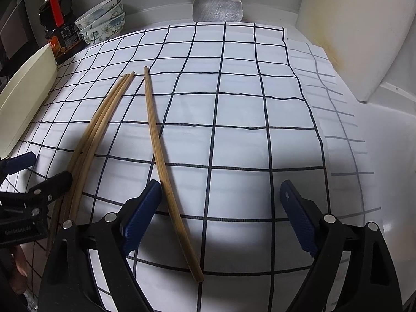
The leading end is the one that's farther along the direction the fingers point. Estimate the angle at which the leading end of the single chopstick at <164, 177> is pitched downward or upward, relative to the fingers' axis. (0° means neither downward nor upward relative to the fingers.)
up by 43°
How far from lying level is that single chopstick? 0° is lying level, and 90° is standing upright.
1°
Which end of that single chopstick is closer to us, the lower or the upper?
lower
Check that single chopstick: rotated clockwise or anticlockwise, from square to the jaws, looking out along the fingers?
anticlockwise
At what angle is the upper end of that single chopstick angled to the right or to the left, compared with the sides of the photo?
left by 14°
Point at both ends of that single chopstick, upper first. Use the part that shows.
<146, 66> and <201, 282>
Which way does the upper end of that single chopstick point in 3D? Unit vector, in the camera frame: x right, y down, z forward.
(-0.33, -0.83, 0.45)
